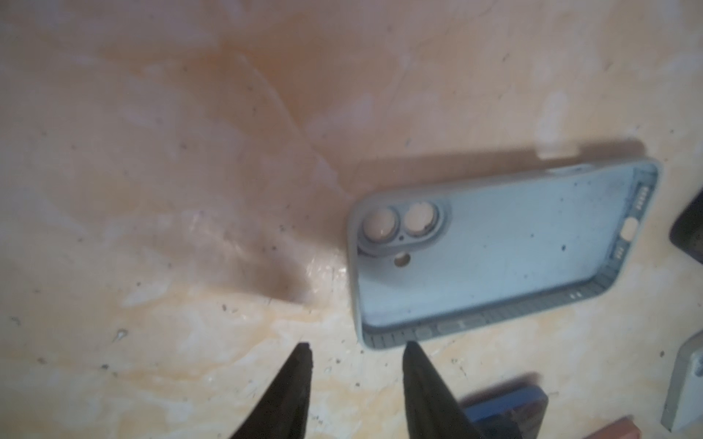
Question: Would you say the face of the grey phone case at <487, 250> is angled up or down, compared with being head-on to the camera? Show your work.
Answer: Normal (right, down, forward): x=0.19, y=0.40, z=-0.90
Result: Down

